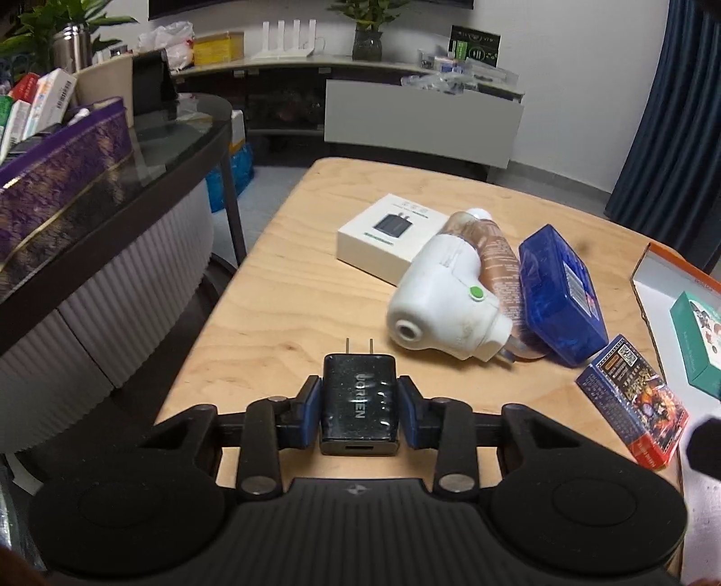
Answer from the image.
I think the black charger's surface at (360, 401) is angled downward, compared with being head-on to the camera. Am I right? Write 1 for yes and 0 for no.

0

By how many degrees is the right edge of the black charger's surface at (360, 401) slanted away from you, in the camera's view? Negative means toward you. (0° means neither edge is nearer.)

-2

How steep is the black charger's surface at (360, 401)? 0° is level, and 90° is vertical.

9 degrees

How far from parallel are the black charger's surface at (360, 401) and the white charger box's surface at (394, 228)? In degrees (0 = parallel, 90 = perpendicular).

8 degrees

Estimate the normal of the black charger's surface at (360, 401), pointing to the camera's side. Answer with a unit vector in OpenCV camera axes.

[-0.03, -0.63, -0.78]

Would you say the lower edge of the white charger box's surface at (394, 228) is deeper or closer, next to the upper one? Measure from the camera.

Closer

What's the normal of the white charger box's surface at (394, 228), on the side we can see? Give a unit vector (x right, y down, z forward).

[0.08, -0.70, -0.71]

